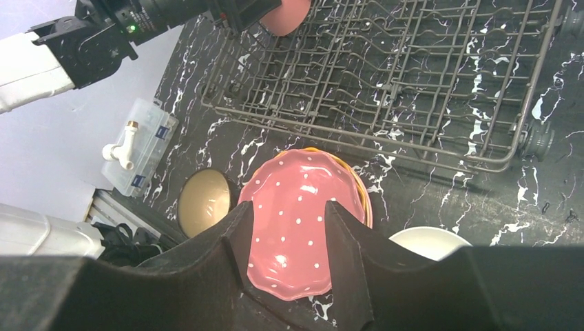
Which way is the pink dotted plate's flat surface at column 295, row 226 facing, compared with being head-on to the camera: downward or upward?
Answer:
up
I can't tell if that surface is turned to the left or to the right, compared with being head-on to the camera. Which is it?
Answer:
left
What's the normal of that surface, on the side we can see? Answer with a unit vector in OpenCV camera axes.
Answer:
(-0.49, -0.30, -0.82)
